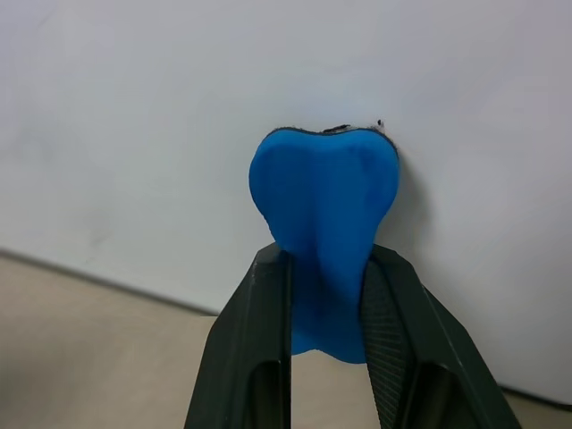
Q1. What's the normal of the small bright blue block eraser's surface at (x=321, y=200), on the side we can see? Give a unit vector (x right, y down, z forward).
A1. [-0.21, 0.29, -0.94]

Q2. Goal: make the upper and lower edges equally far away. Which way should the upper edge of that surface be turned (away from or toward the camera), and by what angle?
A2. turn it 15° away from the camera

